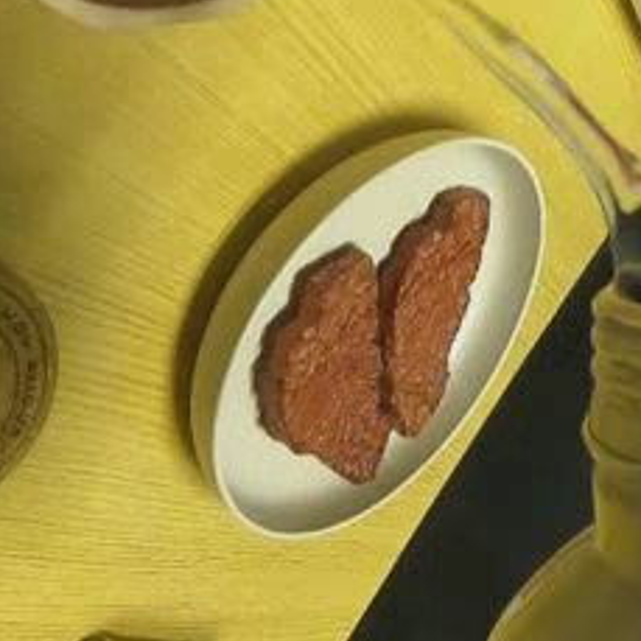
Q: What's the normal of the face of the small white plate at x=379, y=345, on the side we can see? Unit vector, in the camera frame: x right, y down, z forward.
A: x=0.71, y=0.39, z=-0.58
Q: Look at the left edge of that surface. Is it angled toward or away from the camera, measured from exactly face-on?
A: Toward
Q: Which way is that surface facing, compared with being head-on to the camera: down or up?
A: Down
